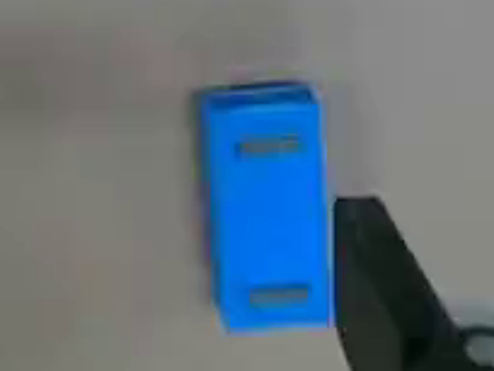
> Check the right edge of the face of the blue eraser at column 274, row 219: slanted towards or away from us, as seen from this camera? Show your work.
Normal (right, down, forward): [0.13, 0.39, -0.91]
Result: Away from us.
